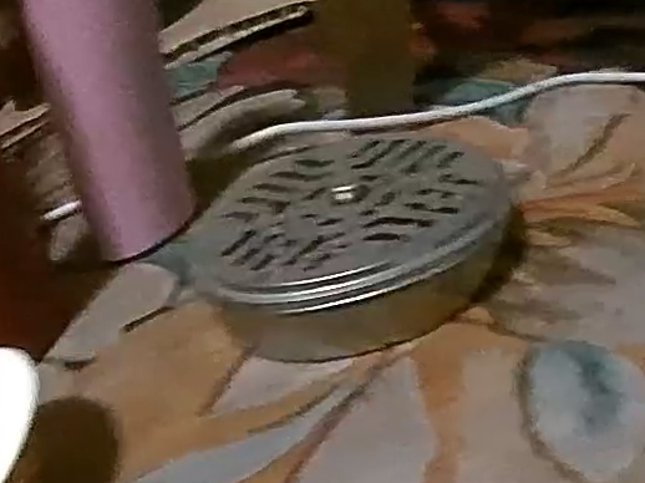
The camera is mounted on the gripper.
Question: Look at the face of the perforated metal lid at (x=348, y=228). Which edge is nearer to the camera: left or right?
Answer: right

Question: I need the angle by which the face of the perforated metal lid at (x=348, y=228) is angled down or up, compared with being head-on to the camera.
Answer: 60 degrees up

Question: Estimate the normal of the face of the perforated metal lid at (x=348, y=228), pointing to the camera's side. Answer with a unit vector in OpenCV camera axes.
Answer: (-0.20, -0.84, -0.50)

